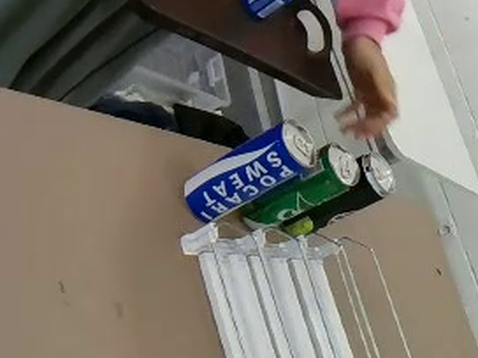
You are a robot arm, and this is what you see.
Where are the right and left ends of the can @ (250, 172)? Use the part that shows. (312, 140) and (188, 207)
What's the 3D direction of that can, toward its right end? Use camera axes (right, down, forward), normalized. x=0.77, y=-0.40, z=-0.50
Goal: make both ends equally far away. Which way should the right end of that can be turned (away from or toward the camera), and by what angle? turn it 29 degrees away from the camera
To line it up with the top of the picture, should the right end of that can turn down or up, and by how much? turn it 28 degrees down
